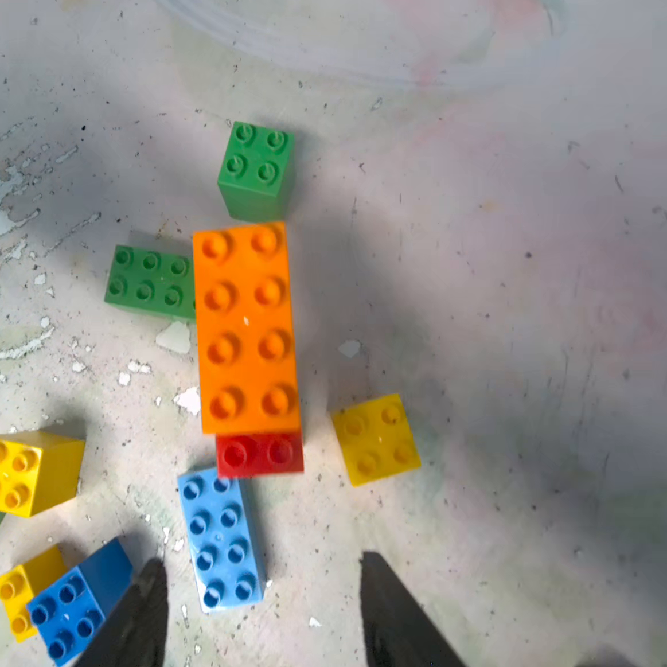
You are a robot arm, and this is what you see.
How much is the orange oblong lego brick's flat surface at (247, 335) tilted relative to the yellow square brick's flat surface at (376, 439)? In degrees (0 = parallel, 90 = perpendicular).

2°.

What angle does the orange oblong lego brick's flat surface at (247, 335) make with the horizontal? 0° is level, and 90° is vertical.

3°.

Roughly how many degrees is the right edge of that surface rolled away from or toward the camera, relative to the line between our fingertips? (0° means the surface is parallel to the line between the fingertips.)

Toward by 3°.

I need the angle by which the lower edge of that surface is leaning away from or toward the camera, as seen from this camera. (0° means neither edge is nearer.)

Toward by 8°.

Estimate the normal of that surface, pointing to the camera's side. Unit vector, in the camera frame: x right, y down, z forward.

[0.14, -0.15, -0.98]

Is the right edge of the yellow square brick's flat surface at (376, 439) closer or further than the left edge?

Further.

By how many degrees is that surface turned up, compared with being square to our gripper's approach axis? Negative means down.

34

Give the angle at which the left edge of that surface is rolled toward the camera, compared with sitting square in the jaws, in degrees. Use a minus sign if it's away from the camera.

-4

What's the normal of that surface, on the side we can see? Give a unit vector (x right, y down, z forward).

[0.12, -0.17, -0.98]

